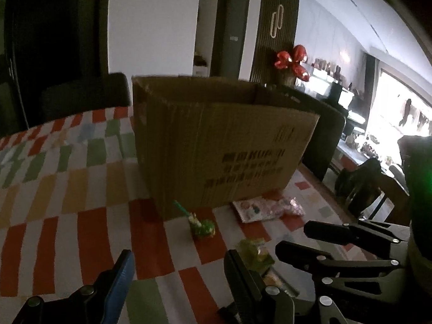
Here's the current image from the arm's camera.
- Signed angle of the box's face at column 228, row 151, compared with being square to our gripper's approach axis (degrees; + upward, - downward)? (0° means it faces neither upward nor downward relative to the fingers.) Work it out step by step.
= Normal (right, down, forward): x=0.46, y=0.58, z=-0.67
Fingers: x=-0.20, y=-0.05, z=0.98
Result: -35
